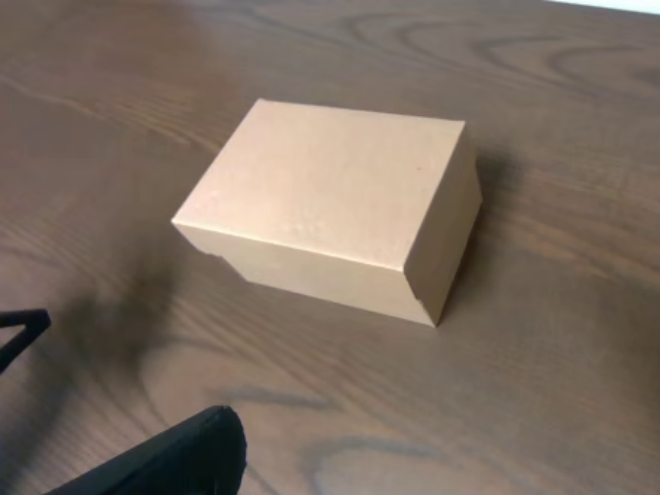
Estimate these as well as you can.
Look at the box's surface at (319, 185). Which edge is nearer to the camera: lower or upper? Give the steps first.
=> Normal (right, down, forward): (-0.39, -0.52, -0.76)
Result: The lower edge.
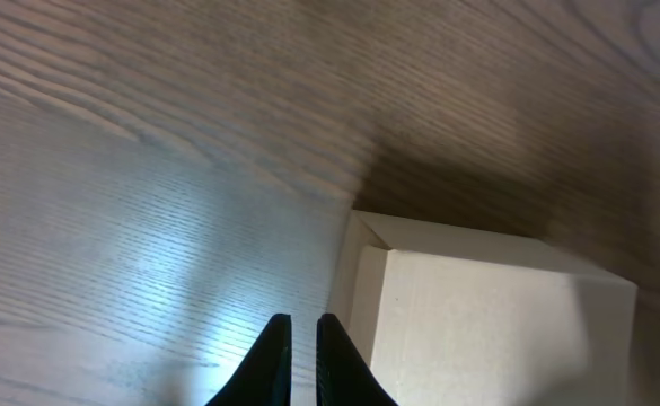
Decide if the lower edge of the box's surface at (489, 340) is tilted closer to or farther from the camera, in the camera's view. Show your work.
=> Normal (right, down, forward): (0.24, 0.15, -0.96)
Result: Farther from the camera.
